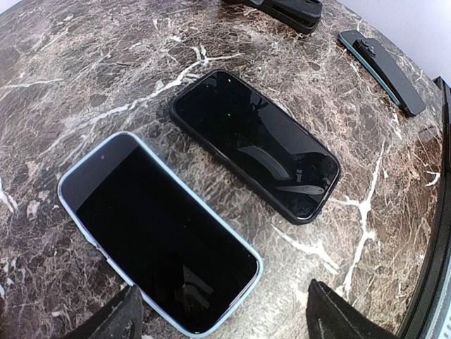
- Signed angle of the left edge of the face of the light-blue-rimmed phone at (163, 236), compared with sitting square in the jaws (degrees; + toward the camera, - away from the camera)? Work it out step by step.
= Normal (right, down, forward): [0.19, -0.37, -0.91]
Line between the fingertips: [1.00, -0.02, 0.01]
Result: 11
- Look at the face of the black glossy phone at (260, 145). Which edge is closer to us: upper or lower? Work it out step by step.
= Normal (right, down, forward): [0.18, -0.37, -0.91]
Result: The lower edge
